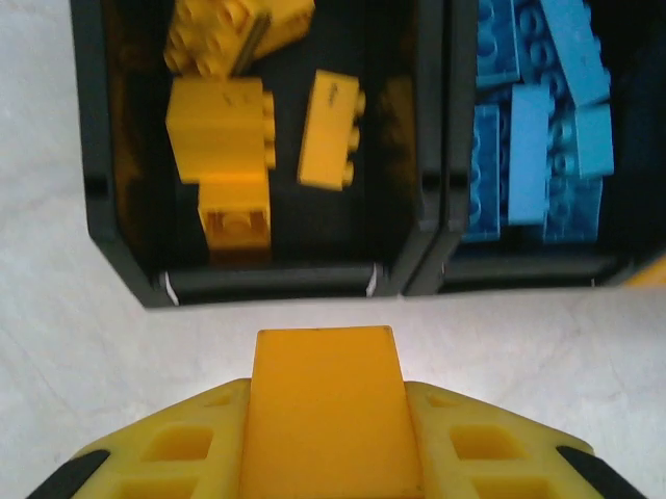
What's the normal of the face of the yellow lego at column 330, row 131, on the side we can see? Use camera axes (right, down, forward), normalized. (0.15, 0.14, -0.98)
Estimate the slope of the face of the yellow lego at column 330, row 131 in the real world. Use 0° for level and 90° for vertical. 1 degree
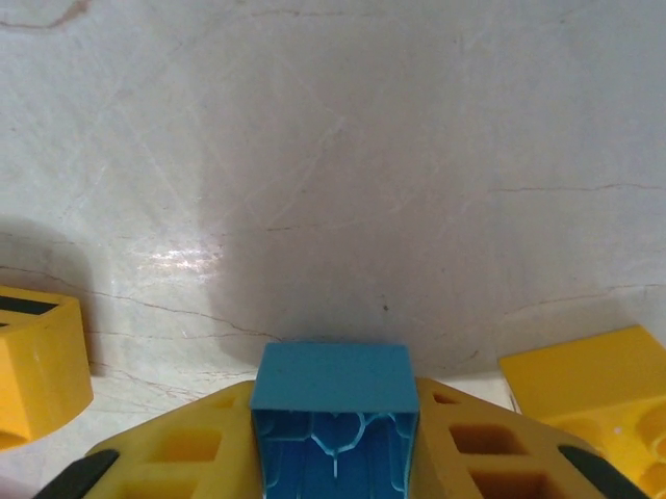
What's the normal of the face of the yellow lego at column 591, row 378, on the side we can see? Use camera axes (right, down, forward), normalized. (-0.37, -0.82, -0.43)
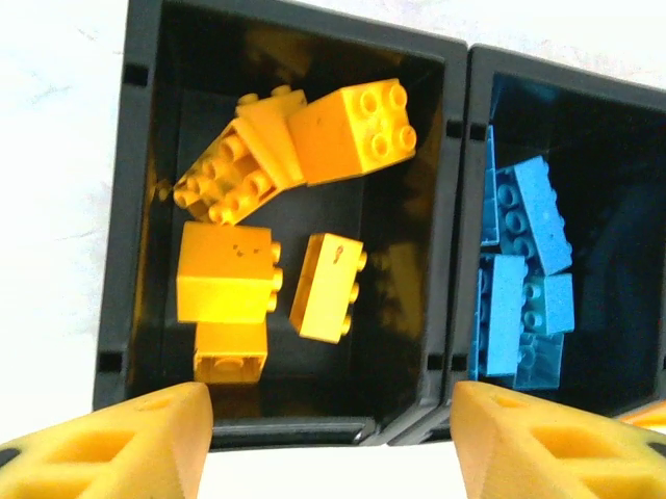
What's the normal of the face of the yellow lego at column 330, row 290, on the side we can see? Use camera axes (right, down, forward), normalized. (0.27, 0.03, -0.96)
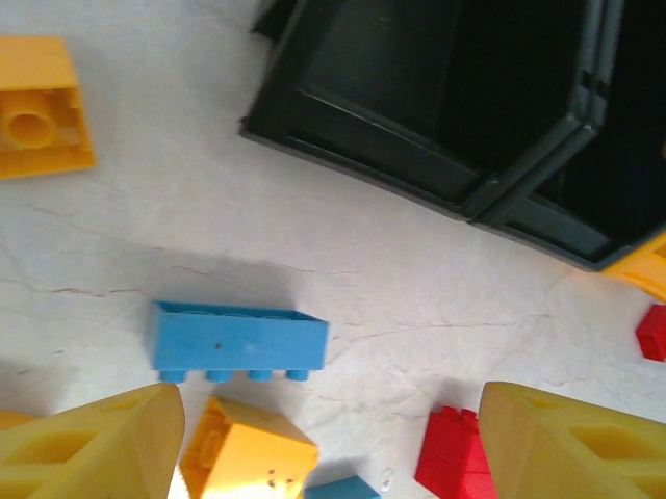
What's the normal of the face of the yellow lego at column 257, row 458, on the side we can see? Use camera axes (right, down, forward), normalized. (0.50, 0.01, -0.87)
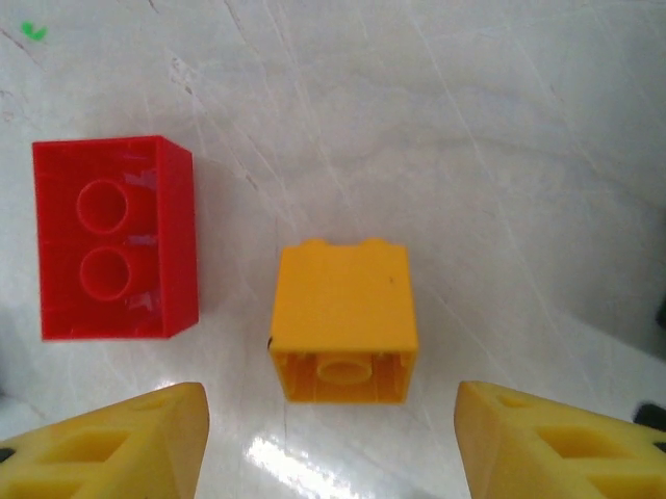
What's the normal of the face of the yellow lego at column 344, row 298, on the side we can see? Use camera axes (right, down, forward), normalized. (-0.04, -0.65, -0.76)
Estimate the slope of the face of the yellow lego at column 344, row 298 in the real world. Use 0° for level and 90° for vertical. 42 degrees
